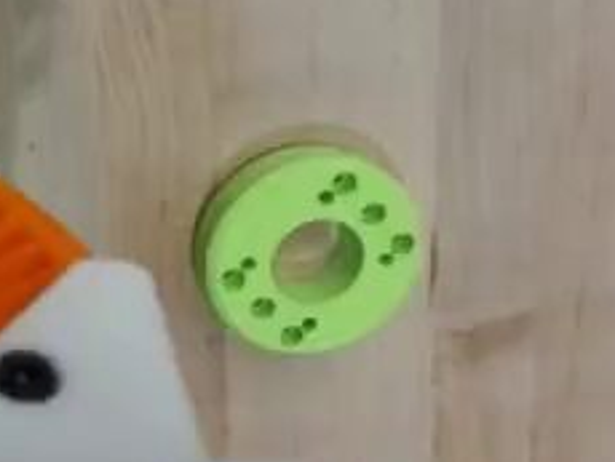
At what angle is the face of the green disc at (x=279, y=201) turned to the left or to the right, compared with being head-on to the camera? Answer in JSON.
{"direction": "right", "degrees": 24}

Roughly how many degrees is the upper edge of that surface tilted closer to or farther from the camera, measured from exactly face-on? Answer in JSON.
{"direction": "closer", "degrees": 24}

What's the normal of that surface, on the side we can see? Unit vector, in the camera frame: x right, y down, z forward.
(0.40, 0.40, -0.82)

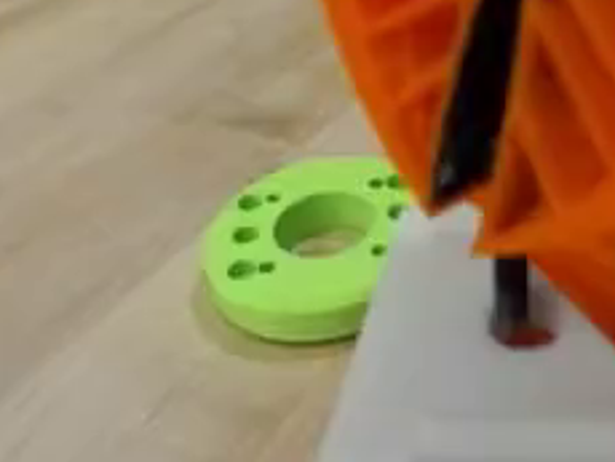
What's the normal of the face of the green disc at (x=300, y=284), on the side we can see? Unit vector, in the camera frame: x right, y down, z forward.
(-0.17, -0.73, -0.66)

